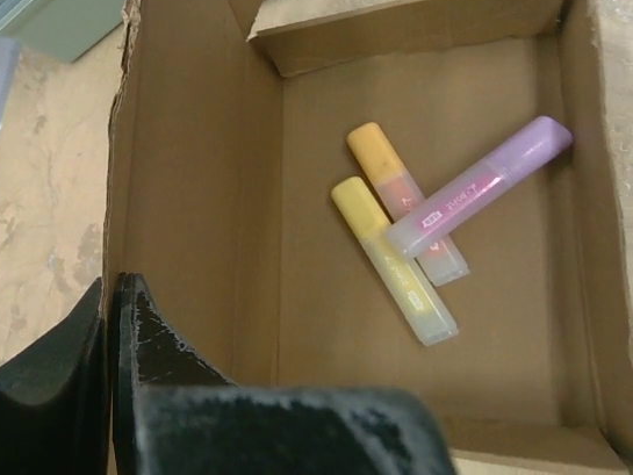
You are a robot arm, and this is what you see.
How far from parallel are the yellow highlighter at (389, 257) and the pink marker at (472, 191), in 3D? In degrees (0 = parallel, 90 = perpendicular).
80 deg
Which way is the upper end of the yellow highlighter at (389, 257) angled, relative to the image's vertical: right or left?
Left
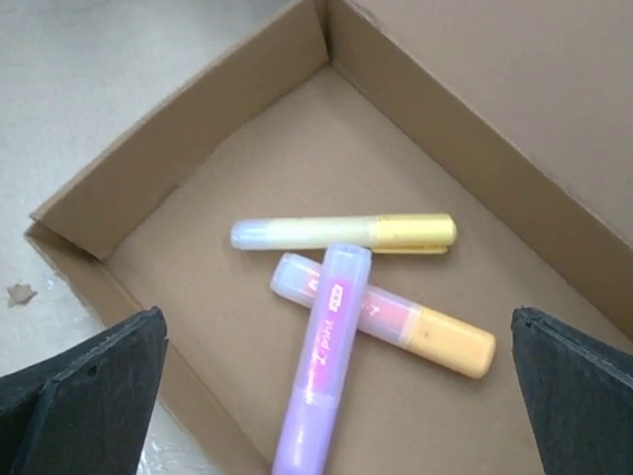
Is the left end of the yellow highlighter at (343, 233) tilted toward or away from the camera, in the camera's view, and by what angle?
5 deg away
